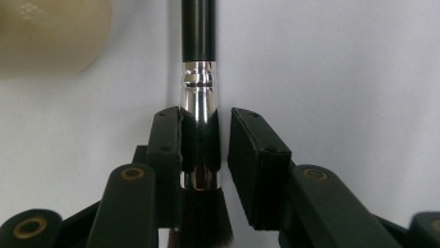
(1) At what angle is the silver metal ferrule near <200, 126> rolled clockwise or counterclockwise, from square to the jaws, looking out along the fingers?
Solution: CCW by 1°
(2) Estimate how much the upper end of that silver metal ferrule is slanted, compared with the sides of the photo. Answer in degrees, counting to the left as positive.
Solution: 0
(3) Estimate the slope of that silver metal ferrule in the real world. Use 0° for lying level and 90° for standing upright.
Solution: 6°
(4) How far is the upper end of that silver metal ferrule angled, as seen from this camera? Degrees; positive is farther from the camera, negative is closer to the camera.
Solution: -4
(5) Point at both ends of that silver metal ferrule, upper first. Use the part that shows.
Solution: <200, 61> and <200, 189>
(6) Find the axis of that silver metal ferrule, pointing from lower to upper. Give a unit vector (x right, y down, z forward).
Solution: (0.00, -1.00, -0.06)
